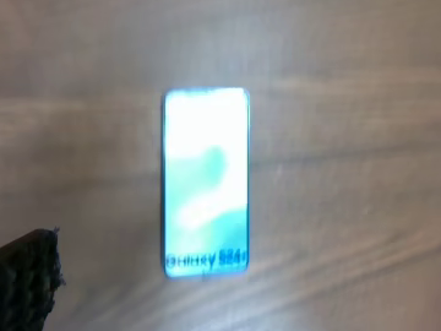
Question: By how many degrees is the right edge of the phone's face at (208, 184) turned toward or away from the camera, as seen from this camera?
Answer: away from the camera by 7°

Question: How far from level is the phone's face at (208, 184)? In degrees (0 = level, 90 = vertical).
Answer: 0°

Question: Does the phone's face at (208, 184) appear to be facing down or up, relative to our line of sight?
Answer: down

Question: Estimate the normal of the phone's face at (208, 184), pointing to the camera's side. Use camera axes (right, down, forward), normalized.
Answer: (0.15, 0.11, -0.98)

